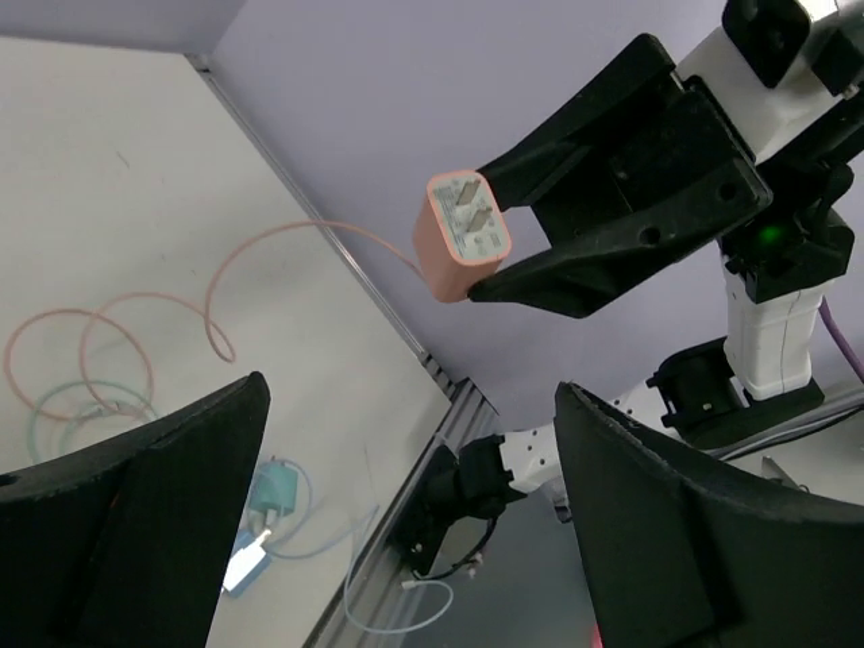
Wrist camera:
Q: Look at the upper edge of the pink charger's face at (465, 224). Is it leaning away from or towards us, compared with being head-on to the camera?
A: away from us
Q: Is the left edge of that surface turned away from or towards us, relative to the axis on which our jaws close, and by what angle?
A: towards us by 5°
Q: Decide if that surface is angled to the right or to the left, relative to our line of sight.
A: to the right
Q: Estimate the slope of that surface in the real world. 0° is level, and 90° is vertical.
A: 50°
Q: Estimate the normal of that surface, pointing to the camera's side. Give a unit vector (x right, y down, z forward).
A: x=0.08, y=-0.22, z=-0.97
